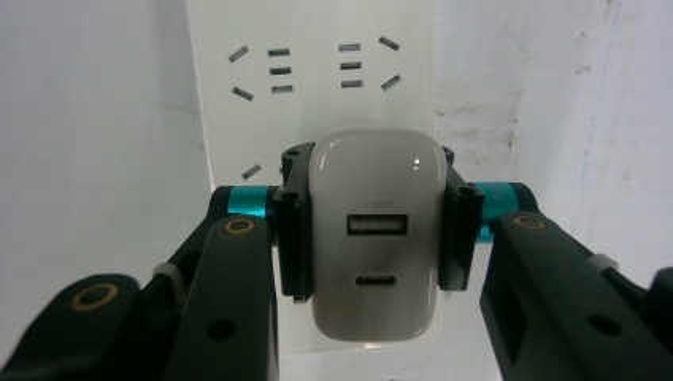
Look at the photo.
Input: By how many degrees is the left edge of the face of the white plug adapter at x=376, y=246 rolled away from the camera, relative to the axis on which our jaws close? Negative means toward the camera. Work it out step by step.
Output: Normal (right, down, forward): [-0.02, 0.21, -0.98]
Line between the fingertips: [1.00, 0.01, 0.01]
Result: 1
